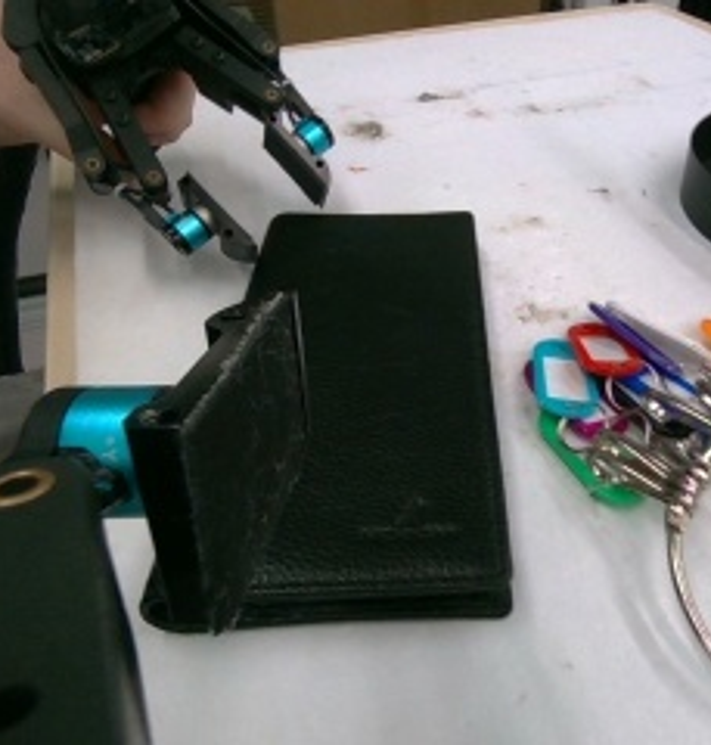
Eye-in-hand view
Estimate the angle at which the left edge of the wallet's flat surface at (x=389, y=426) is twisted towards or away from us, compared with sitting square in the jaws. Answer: away from us by 1 degree
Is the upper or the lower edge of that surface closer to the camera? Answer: the lower edge
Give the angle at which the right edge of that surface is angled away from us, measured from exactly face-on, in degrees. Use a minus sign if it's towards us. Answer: -7
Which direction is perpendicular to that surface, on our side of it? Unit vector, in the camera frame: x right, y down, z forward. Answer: (-0.12, -0.74, -0.66)
